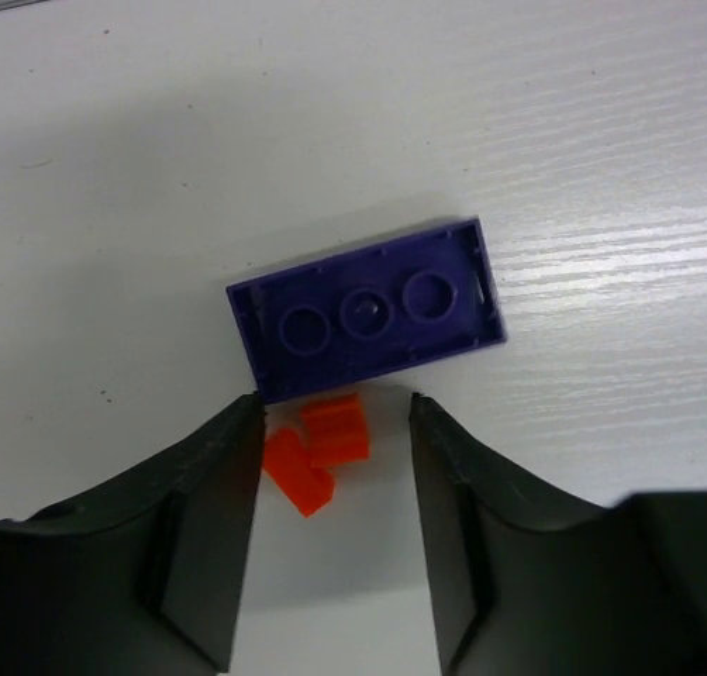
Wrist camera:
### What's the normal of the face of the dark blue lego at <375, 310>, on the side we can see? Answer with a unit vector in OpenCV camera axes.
x=-0.04, y=0.12, z=-0.99

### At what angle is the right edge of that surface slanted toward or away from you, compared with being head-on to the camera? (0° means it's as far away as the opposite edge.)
0 deg

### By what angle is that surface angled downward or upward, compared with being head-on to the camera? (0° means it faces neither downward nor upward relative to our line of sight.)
4 deg downward

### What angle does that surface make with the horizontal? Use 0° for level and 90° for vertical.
3 deg

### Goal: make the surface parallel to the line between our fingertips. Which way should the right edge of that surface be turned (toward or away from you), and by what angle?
turn it 2 deg away from me

